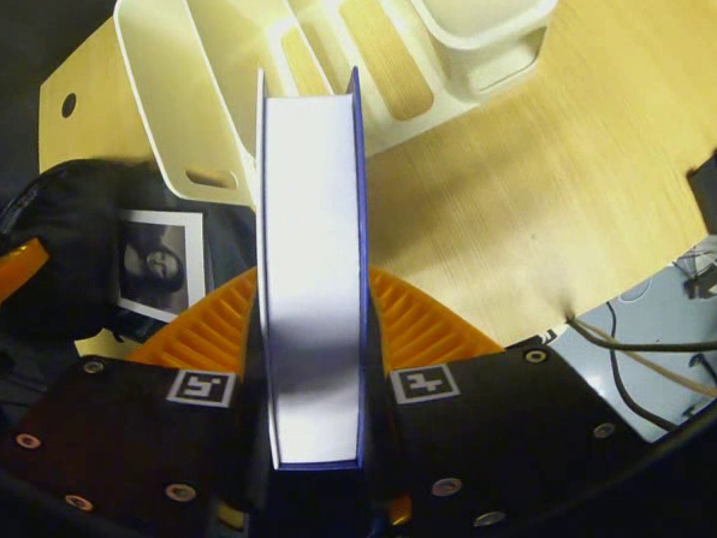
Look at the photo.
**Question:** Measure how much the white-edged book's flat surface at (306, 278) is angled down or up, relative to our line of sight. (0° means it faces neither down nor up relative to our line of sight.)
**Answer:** 7° down.

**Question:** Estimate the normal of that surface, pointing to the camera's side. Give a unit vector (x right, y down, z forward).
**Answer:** (0.18, 0.09, -0.98)

